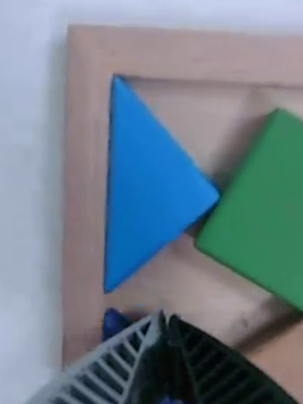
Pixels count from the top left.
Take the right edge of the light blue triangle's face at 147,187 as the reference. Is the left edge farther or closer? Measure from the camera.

Farther

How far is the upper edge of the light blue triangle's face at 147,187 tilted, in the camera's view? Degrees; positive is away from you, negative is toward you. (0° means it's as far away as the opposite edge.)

-6

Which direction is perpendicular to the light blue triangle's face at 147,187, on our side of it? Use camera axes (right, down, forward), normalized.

x=-0.16, y=0.13, z=-0.98

